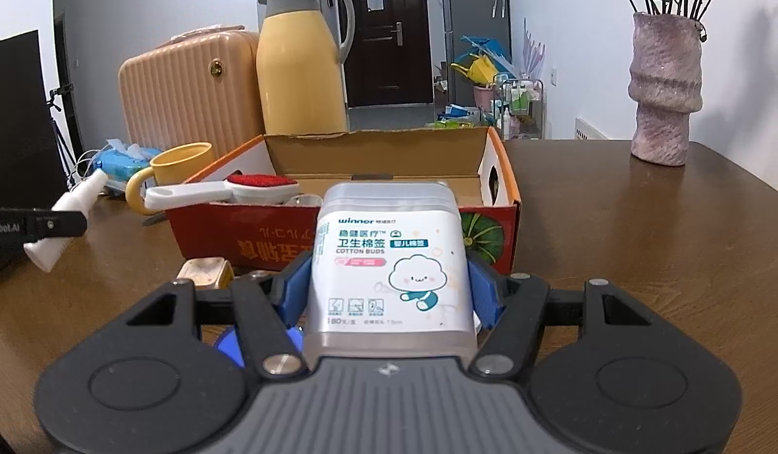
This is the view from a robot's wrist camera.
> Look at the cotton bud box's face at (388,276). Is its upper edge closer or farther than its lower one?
farther
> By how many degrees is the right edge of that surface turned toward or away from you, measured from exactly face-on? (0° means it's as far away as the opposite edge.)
away from me by 1°
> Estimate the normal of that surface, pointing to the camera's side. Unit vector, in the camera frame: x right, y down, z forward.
(0.01, -0.65, -0.76)
